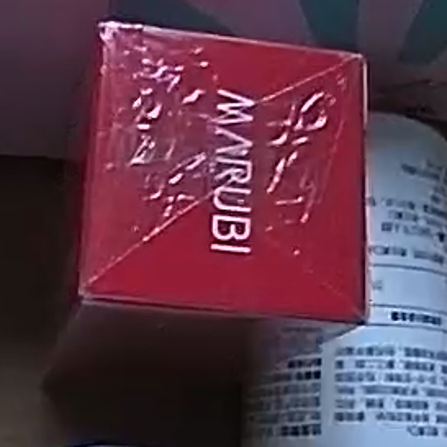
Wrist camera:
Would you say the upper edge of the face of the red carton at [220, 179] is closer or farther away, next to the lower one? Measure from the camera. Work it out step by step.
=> Normal (right, down, forward): (0.20, -0.24, -0.95)
Result: Farther away.
